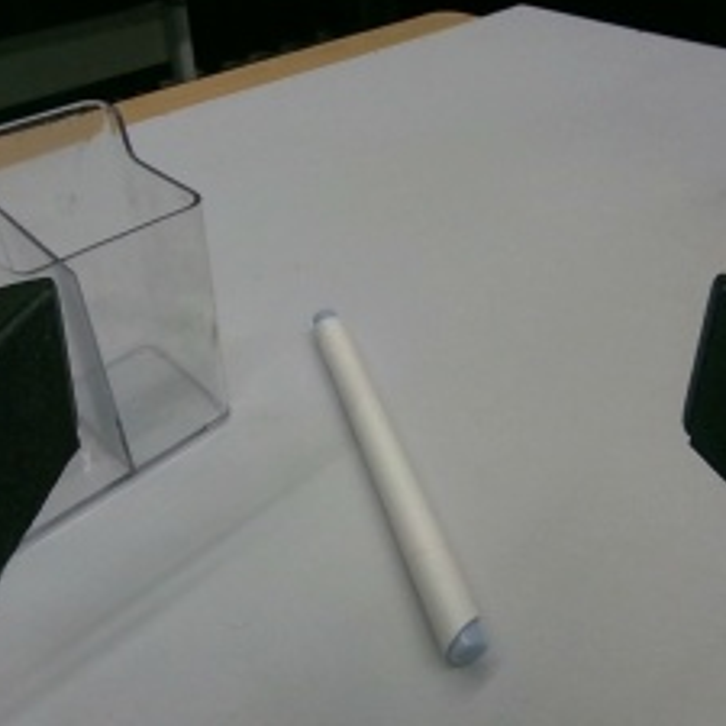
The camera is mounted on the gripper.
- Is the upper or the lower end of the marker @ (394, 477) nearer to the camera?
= Lower
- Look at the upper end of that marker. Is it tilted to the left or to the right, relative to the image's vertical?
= Left
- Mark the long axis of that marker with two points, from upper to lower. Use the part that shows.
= (322, 312) and (473, 661)
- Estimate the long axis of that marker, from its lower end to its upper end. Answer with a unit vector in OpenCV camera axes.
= [-0.29, -0.62, 0.73]
